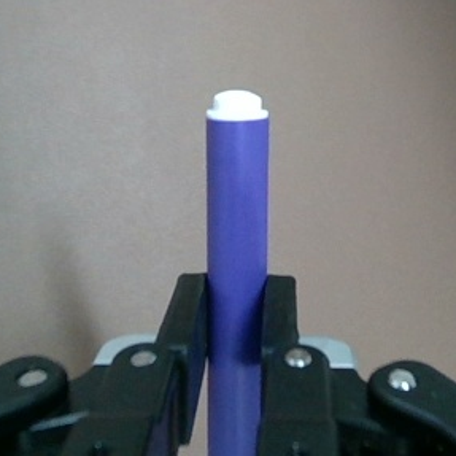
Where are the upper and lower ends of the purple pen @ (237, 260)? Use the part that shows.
(241, 91) and (233, 455)

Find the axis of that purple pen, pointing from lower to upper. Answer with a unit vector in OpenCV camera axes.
[0.01, -0.97, -0.23]

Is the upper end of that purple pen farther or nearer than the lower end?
Nearer.

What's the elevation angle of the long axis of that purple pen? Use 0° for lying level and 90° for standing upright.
19 degrees.

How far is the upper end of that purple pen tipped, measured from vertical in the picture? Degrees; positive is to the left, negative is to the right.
-1

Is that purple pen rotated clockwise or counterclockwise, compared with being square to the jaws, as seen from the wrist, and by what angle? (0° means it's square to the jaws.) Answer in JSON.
{"direction": "CW", "degrees": 2}

